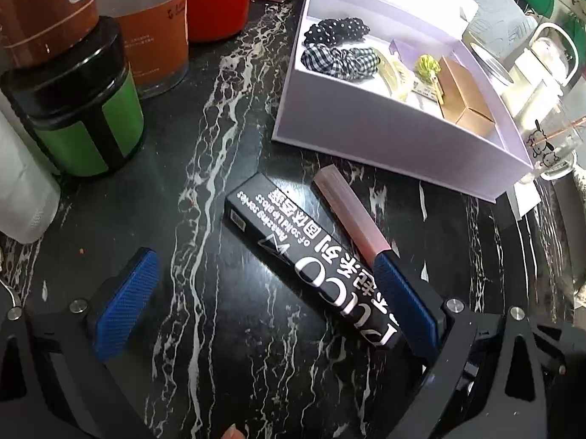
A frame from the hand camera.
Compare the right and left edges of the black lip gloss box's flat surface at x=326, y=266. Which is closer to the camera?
left
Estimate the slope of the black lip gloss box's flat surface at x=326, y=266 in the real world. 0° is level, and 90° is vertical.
2°
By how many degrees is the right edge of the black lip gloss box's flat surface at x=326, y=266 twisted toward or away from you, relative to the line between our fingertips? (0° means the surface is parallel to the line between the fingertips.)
9° away
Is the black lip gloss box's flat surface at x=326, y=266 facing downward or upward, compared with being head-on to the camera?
up
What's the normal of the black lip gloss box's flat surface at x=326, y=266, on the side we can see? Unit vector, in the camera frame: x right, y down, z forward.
[0.26, -0.36, -0.90]
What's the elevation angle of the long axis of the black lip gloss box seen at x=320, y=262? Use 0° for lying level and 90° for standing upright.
1°
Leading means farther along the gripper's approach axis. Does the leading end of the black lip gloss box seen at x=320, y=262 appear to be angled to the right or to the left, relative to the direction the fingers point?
left
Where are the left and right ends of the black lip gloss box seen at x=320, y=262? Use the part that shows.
x=240, y=183 and x=401, y=338
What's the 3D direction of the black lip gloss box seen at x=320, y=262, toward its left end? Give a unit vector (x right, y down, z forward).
[-0.71, -0.70, 0.08]
